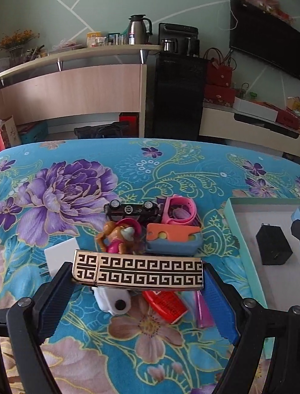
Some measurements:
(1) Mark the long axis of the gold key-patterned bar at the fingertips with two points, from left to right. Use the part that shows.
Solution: <73, 264> and <203, 275>
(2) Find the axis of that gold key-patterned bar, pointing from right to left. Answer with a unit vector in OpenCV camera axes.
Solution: x=-1.00, y=-0.08, z=-0.04
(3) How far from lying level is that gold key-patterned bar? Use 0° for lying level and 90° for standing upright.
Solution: 1°.
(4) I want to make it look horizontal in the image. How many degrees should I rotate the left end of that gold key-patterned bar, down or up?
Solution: Turn it down by 5°.
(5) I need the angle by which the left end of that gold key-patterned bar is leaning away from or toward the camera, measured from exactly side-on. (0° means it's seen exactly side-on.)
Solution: Toward by 1°.
